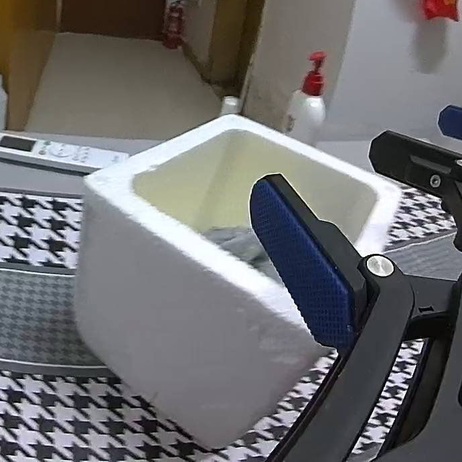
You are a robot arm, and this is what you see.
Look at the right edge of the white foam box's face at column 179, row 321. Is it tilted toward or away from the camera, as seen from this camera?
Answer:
toward the camera
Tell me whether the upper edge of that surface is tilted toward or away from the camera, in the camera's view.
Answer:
toward the camera
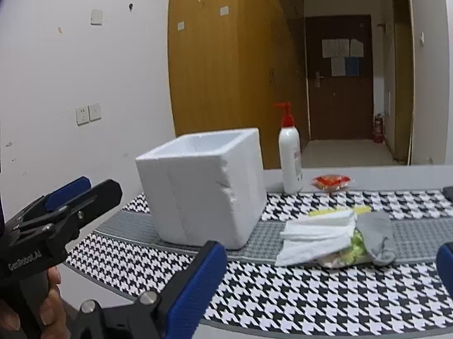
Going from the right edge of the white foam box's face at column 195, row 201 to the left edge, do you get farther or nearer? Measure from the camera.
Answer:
farther
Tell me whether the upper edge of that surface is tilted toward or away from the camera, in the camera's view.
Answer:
toward the camera
